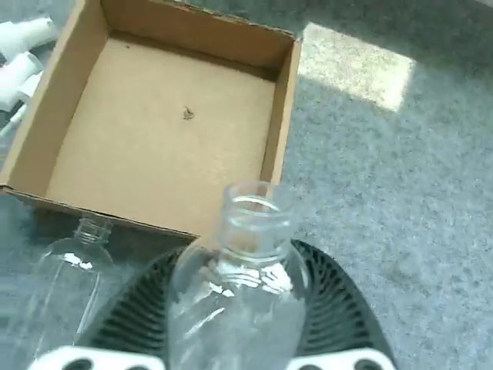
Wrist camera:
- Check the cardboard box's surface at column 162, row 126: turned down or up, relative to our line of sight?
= Up.
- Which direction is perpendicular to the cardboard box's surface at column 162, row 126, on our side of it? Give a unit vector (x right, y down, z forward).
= (0.14, -0.30, -0.94)
